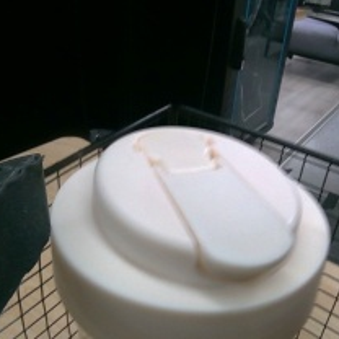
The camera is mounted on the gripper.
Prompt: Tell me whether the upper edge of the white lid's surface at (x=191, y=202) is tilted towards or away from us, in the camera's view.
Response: away

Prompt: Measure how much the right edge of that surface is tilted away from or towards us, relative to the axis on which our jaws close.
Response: 3 deg away

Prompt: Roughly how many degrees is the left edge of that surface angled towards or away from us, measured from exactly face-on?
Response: 5 deg towards

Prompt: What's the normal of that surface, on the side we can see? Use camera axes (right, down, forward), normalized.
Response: [0.02, -0.84, -0.54]

